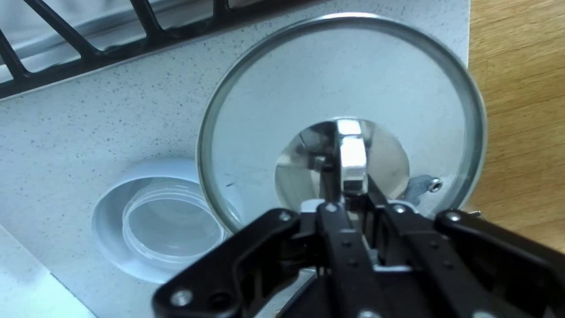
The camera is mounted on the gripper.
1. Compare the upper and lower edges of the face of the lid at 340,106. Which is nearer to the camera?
the upper edge
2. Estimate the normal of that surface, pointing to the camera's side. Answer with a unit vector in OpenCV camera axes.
[0.03, 0.35, -0.94]
